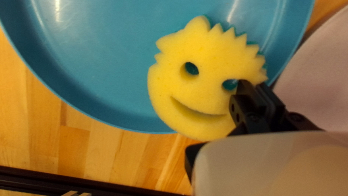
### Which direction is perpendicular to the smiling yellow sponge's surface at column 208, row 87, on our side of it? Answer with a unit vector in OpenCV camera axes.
(-0.21, 0.34, -0.92)

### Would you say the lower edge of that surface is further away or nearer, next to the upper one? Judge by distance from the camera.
Further away.

